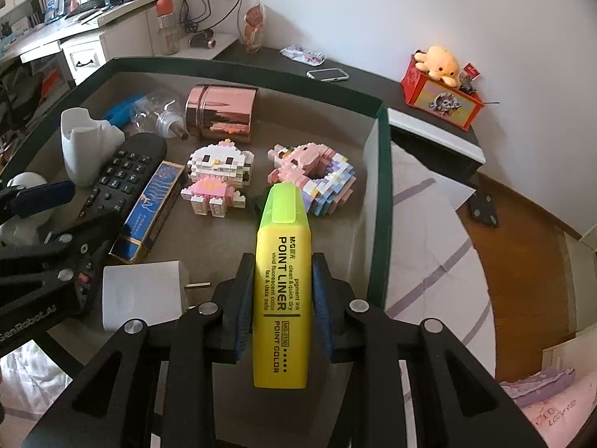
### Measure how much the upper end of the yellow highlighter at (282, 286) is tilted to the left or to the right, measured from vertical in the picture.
2 degrees to the right

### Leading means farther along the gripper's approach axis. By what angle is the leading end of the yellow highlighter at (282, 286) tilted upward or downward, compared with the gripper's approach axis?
44 degrees upward

